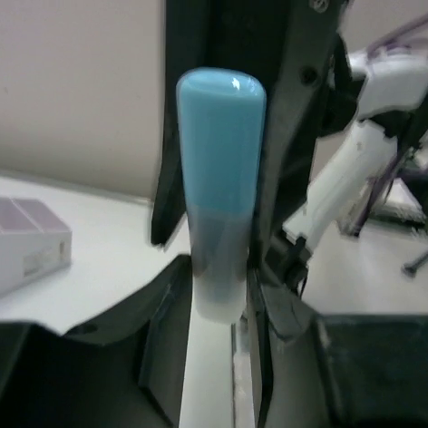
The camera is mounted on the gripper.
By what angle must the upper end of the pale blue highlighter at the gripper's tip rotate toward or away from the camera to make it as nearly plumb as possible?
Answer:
Turn it away from the camera by 8 deg.
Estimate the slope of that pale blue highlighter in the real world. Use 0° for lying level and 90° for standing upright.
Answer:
76 deg.
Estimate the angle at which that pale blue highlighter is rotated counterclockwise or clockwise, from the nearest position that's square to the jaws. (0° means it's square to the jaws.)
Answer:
Clockwise by 2 deg.
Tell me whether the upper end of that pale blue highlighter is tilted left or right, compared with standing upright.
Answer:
Left.
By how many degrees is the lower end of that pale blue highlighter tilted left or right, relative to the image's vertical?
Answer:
Left by 1 deg.
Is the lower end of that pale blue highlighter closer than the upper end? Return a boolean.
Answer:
False
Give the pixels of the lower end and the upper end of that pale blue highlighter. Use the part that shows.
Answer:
column 219, row 323 and column 221, row 68
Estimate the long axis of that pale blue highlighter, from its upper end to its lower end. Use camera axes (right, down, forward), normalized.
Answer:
(0.00, 0.75, 0.66)
